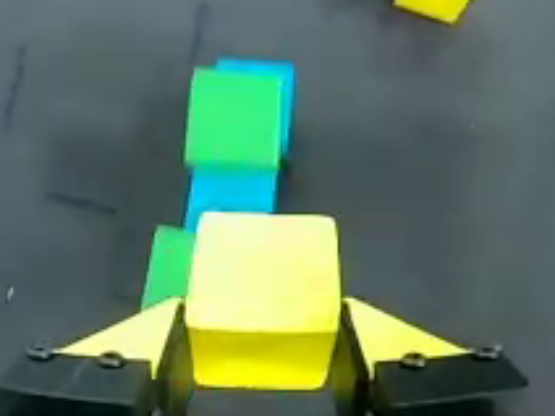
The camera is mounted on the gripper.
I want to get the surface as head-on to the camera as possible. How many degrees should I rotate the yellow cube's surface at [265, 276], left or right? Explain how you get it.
Normal (right, down, forward): [0.03, -0.67, -0.75]
Result: Turn it left by 1°

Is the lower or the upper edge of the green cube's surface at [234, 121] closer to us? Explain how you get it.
Normal (right, down, forward): [0.01, -0.10, -0.99]
Result: The lower edge

